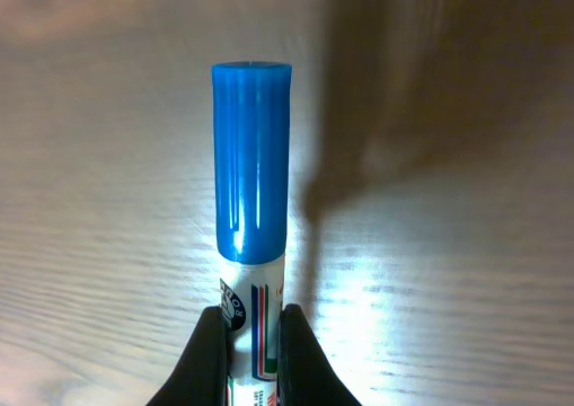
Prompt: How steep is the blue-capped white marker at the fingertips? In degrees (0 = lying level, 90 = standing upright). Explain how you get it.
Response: Ends: upper 248,62; lower 256,405
Axis, lower to upper (right, down, forward): [0.01, -0.94, -0.33]
Up: [-0.27, 0.41, -0.87]
Result: 6°

